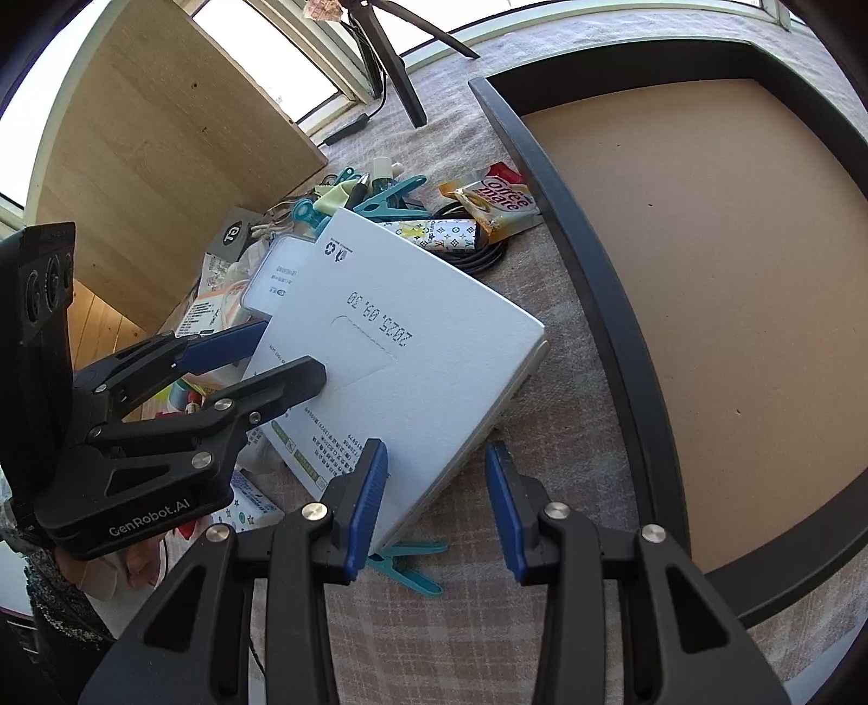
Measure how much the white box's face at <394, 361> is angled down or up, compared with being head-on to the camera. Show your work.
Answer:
Normal (right, down, forward): [-0.39, -0.16, -0.91]
Result: 9 deg up
